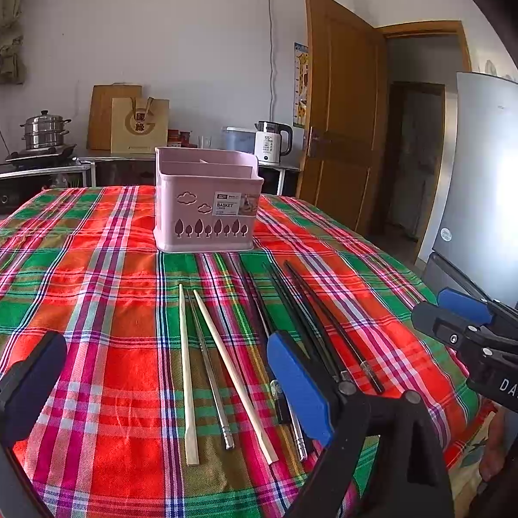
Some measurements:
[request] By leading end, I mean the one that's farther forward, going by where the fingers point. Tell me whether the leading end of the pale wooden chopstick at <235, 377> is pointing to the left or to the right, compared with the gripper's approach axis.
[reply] To the left.
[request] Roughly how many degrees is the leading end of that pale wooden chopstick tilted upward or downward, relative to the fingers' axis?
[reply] Upward by 13 degrees.
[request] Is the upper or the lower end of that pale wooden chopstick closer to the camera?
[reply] The lower end.
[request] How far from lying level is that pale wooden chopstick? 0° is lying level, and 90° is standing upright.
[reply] 0 degrees.
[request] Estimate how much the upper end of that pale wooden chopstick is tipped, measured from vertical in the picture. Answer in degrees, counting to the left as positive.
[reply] 25
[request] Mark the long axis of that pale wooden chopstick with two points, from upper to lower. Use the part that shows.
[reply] <194, 289> and <274, 462>
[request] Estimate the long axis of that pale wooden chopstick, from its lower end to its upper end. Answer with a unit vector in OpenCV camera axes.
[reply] x=-0.47, y=-0.48, z=0.75
